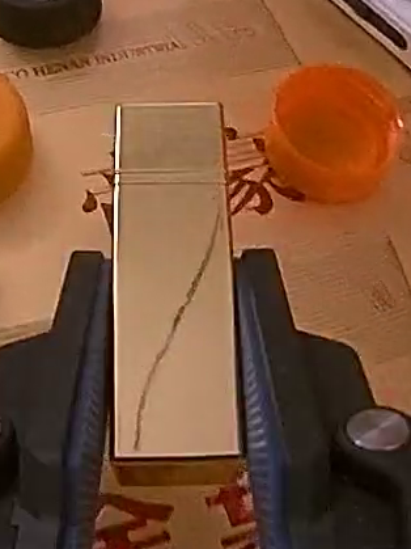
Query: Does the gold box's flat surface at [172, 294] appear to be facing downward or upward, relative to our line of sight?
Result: upward
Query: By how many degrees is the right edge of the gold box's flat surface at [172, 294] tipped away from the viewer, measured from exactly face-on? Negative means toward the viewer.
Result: 2
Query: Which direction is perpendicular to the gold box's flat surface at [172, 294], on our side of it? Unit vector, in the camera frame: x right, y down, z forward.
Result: [0.07, -0.47, -0.88]
